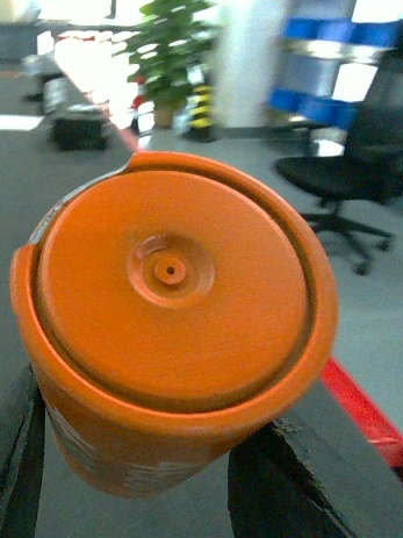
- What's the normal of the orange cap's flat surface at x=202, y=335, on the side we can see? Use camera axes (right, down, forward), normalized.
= x=0.22, y=-0.34, z=-0.91
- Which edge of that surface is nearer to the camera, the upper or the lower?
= lower
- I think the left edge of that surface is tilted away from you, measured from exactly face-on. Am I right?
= no
